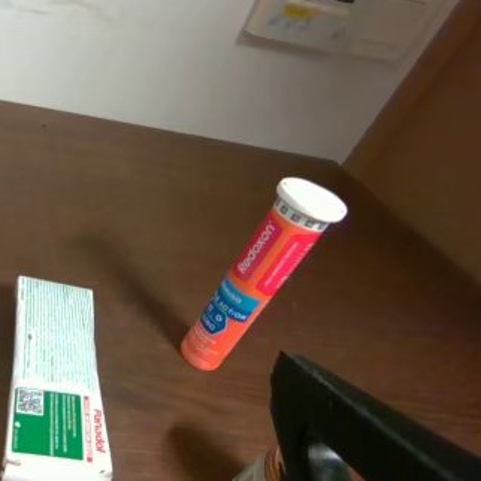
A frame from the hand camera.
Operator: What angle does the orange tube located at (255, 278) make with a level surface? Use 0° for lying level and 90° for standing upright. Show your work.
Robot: Ends: upper (320, 187); lower (193, 364)
Axis, lower to upper (right, down, forward): (0.43, -0.73, -0.54)
Up: (0.45, -0.76, -0.46)
Result: 85°
